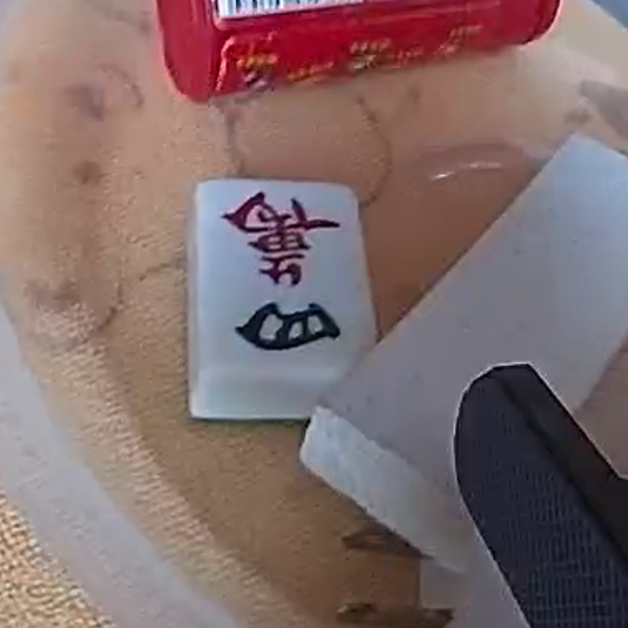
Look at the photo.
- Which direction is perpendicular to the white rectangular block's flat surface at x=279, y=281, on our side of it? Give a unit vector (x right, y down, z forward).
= x=0.21, y=-0.52, z=-0.83
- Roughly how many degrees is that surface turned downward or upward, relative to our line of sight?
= 34° upward
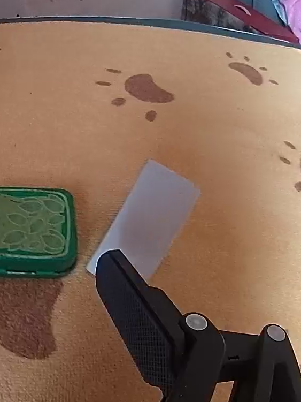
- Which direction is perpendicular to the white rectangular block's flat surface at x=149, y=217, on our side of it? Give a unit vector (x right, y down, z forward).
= x=-0.05, y=0.01, z=-1.00
